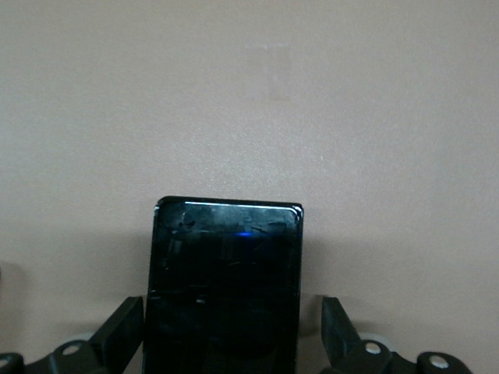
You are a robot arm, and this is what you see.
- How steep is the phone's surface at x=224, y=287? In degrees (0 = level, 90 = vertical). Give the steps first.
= Normal (right, down, forward): [-0.01, -0.07, -1.00]
Up: [-0.01, -0.06, -1.00]
Result: 1°.
